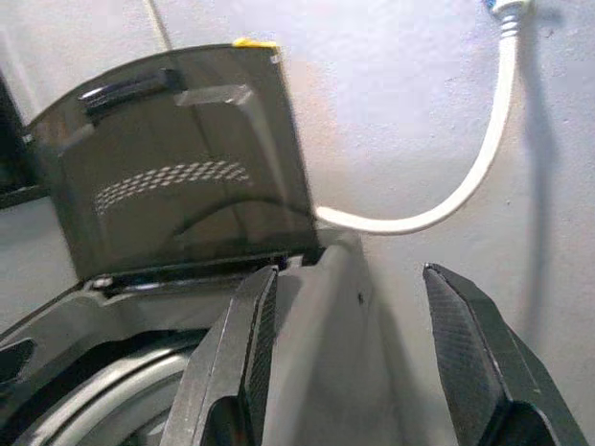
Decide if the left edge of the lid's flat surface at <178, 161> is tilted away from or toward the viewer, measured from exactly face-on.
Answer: away
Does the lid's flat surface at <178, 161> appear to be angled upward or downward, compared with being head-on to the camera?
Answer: down
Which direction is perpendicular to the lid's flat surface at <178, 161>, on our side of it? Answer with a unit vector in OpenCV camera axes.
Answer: x=-0.29, y=0.35, z=-0.89
